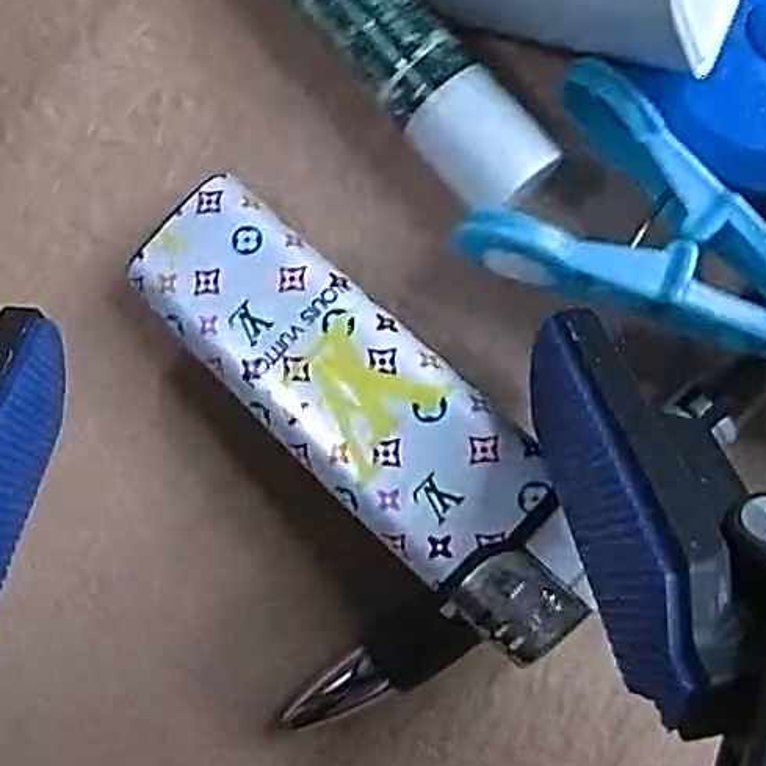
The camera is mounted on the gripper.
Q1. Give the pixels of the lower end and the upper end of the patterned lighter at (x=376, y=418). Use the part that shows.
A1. (x=584, y=619) and (x=173, y=207)

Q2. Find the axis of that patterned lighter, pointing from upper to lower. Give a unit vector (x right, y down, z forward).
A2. x=0.69, y=0.70, z=-0.17

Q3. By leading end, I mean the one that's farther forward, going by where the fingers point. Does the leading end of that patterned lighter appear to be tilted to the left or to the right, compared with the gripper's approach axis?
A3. To the left.

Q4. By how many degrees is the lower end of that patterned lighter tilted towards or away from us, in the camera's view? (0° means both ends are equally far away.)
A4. Towards us by 9°.

